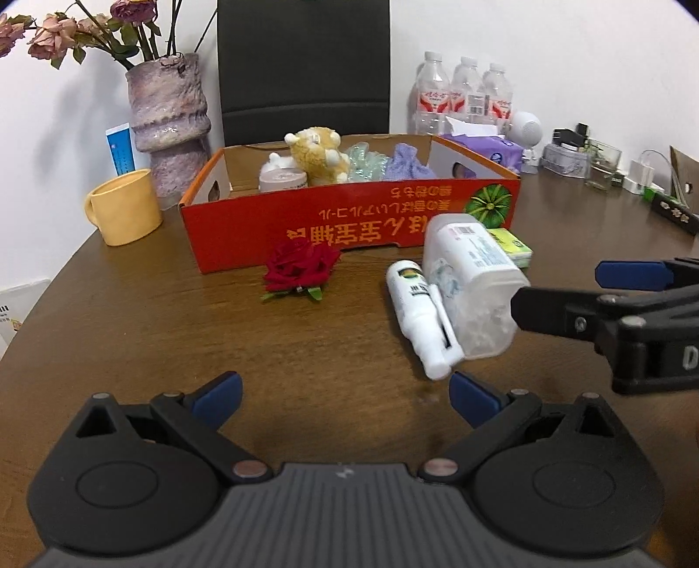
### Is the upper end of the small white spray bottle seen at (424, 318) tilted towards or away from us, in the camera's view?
Away from us.

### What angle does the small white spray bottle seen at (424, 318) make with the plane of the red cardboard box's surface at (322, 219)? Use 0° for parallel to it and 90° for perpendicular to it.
86 degrees.

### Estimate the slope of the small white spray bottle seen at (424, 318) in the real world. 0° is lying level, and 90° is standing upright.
7 degrees.

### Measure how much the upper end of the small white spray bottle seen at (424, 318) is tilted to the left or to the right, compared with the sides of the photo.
To the left by 23 degrees.

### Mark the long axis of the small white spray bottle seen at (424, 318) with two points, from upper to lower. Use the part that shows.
(398, 261) and (447, 376)

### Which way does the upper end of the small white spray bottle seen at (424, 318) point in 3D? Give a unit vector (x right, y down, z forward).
[-0.17, -0.66, 0.73]

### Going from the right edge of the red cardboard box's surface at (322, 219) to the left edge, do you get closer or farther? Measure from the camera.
Closer.

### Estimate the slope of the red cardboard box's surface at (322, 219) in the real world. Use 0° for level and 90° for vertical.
86 degrees.

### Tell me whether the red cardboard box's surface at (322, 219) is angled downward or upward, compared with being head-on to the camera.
Downward.

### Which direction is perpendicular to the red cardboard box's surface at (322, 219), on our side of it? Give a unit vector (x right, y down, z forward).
[0.20, 0.62, -0.76]

